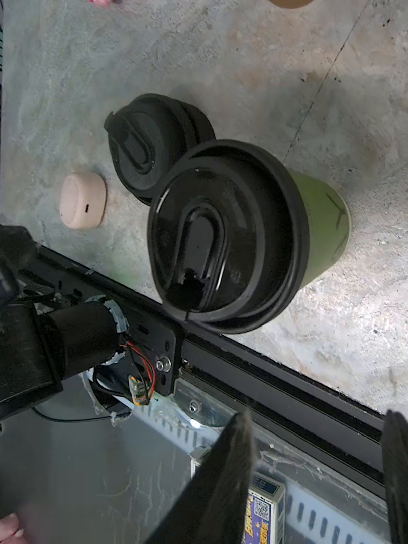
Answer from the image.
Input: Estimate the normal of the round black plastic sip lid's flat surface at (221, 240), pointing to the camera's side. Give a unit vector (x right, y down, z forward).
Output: (-0.65, 0.12, -0.75)
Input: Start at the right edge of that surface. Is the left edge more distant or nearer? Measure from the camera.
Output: more distant
